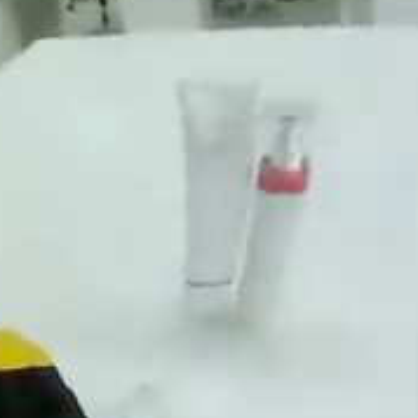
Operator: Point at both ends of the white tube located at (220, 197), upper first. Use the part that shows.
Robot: (221, 80) and (207, 313)
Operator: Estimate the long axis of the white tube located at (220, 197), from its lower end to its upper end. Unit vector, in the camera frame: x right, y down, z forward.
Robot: x=0.03, y=-0.88, z=-0.46
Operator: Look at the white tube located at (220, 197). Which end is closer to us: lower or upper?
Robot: Upper
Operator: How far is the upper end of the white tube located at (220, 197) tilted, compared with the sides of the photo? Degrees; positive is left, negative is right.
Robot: -3
